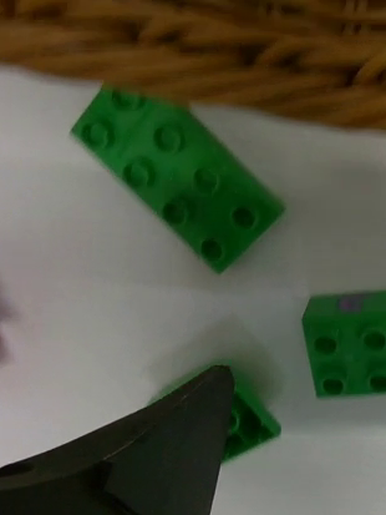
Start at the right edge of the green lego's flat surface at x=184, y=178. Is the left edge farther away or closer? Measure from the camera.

Farther away

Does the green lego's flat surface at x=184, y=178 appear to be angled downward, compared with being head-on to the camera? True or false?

True

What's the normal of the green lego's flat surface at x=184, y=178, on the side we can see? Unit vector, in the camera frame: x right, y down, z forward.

x=-0.33, y=0.28, z=-0.90

